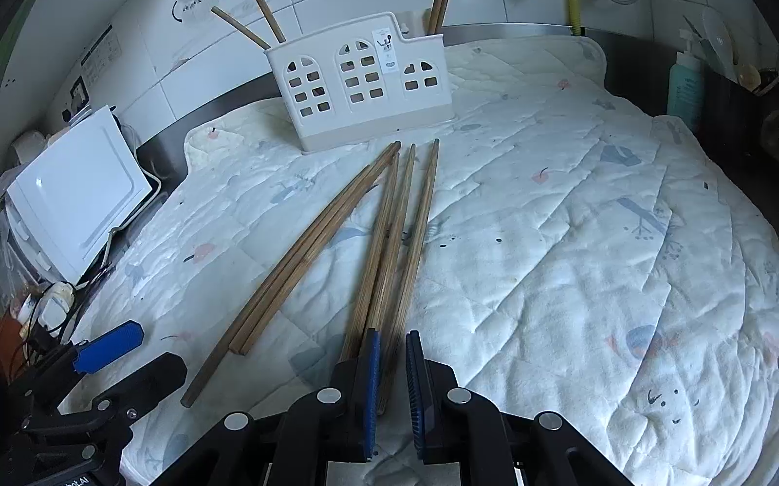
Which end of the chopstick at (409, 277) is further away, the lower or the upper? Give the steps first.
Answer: Ends: upper (437, 139); lower (377, 414)
Axis, lower to upper (right, down, forward): [0.21, -0.69, 0.69]
Result: The upper end
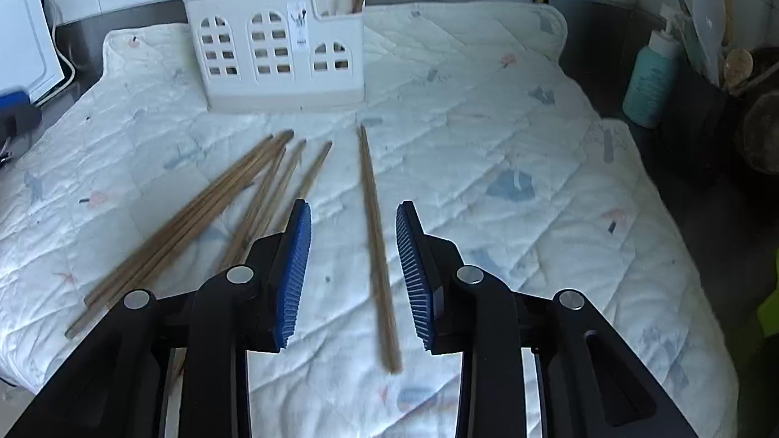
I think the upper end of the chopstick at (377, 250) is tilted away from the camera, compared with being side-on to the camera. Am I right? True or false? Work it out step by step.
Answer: Ends: upper (360, 125); lower (393, 374)
Axis, lower to upper (right, down, forward): [-0.14, -0.76, 0.64]
Result: True
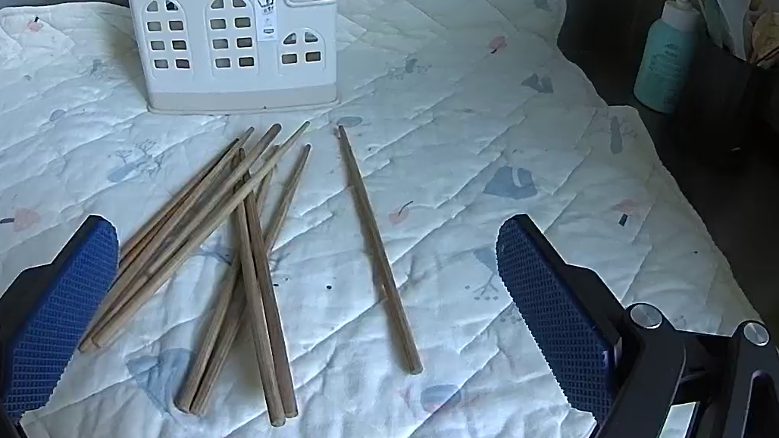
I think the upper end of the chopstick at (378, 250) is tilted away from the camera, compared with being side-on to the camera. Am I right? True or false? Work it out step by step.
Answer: Ends: upper (339, 125); lower (415, 374)
Axis, lower to upper (right, down, forward): [-0.25, -0.69, 0.68]
Result: True
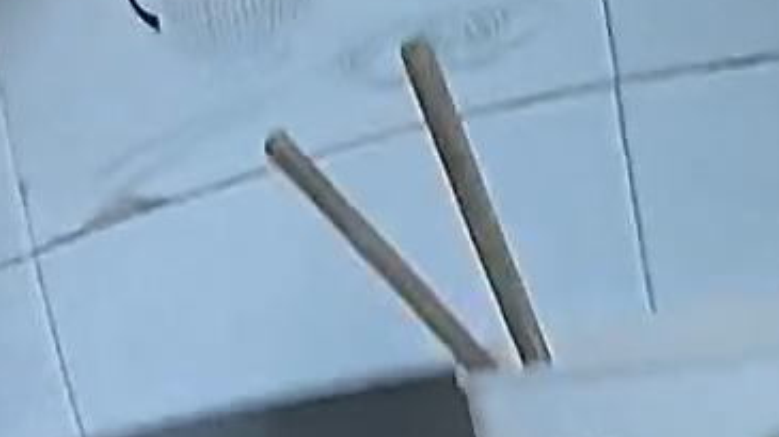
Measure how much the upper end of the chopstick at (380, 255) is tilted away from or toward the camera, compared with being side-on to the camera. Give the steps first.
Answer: Ends: upper (269, 136); lower (491, 375)
Axis, lower to upper (right, down, forward): [-0.67, -0.74, -0.10]
Result: Toward the camera by 6°
